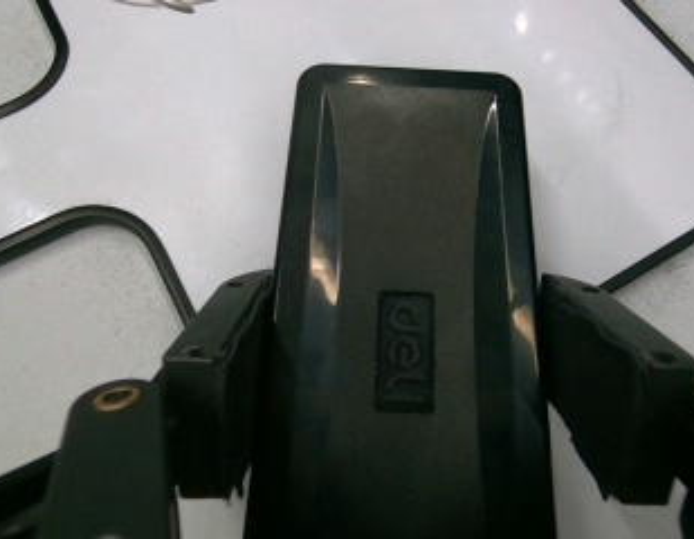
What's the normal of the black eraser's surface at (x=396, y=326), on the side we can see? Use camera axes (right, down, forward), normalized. (-0.04, -0.31, -0.95)
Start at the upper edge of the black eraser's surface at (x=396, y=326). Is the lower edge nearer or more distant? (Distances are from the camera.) nearer
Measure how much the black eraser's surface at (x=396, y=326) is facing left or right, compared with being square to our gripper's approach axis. left by 2 degrees
